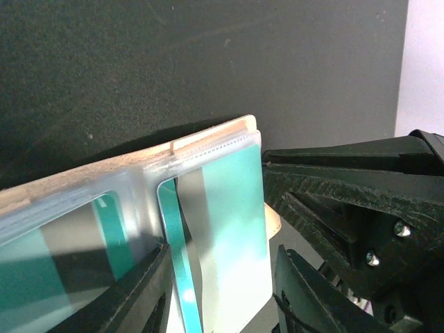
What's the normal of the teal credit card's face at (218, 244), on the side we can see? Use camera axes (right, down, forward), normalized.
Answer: (0.72, 0.16, -0.68)
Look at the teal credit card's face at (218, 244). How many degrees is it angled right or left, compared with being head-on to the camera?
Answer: right by 49 degrees
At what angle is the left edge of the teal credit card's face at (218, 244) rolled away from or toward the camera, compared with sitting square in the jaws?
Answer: toward the camera by 47 degrees
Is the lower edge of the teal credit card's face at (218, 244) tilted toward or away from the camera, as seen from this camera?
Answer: away from the camera
